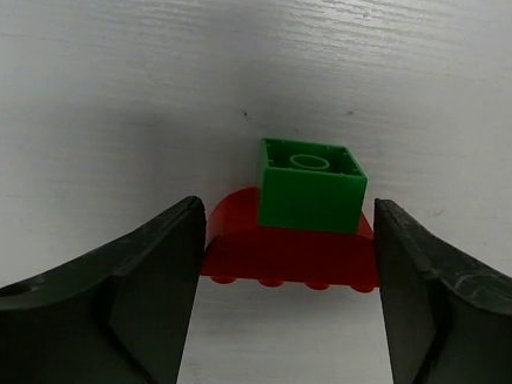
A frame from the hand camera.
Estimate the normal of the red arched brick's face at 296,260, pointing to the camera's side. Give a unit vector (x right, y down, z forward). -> x=0.00, y=0.45, z=-0.89
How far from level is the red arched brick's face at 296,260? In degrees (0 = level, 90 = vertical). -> 4°
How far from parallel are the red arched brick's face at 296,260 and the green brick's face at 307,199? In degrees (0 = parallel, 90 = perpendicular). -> 1°
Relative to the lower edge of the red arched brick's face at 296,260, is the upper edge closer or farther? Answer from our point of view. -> closer
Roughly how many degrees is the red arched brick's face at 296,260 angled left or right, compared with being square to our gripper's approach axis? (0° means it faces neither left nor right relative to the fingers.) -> right by 7°
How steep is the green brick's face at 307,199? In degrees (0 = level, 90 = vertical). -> 3°
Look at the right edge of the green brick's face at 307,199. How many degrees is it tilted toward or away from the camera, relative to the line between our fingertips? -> away by 7°
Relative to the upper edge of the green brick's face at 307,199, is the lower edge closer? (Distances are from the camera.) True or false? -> false
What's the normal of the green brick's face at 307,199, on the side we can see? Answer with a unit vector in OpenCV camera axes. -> x=0.01, y=0.44, z=-0.90
